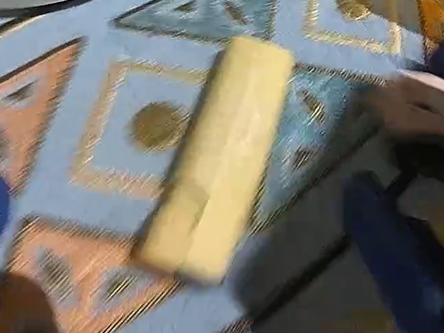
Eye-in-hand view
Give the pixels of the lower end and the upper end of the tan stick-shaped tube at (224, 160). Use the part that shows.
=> (181, 278) and (262, 40)
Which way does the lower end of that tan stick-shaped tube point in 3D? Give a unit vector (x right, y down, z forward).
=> x=-0.29, y=0.88, z=-0.37
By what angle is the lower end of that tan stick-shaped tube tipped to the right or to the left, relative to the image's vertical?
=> 19 deg left
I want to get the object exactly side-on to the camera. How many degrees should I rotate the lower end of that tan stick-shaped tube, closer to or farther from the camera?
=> turn it 25 deg farther from the camera
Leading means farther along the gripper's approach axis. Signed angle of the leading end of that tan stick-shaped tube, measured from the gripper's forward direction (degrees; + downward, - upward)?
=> -39
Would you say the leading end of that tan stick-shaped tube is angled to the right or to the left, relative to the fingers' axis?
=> right
